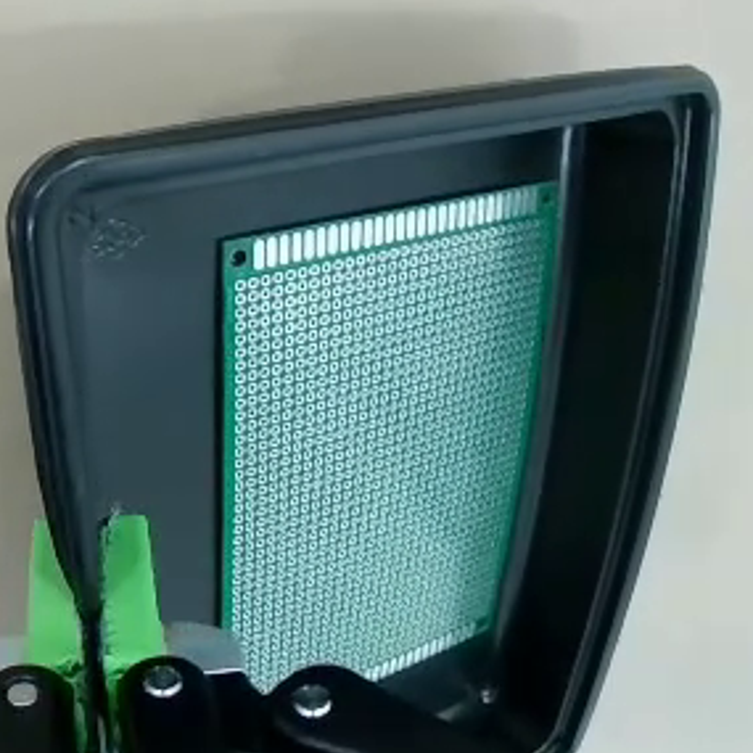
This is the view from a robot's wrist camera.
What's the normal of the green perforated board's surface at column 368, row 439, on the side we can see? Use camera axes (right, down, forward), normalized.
[0.52, 0.42, -0.75]

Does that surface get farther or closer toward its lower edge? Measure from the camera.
farther

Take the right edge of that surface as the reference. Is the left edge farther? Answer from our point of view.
no

